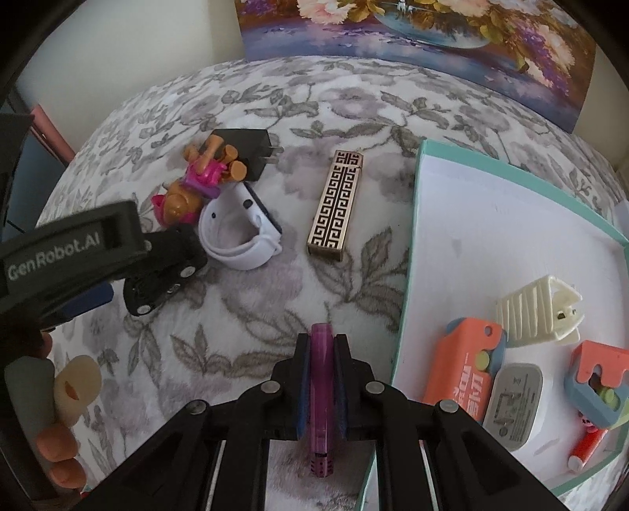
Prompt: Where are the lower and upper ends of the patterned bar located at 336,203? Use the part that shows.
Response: 321,257 and 350,150

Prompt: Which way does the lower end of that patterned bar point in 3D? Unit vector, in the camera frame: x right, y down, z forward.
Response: x=-0.25, y=0.89, z=-0.38

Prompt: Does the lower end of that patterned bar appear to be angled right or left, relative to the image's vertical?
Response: left

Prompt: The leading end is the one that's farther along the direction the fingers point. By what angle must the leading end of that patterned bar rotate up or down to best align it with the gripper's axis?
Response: turn it down by 57 degrees

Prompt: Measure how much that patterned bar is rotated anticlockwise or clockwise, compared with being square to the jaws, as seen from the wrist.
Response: clockwise by 17 degrees

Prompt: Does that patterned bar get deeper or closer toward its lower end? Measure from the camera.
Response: closer

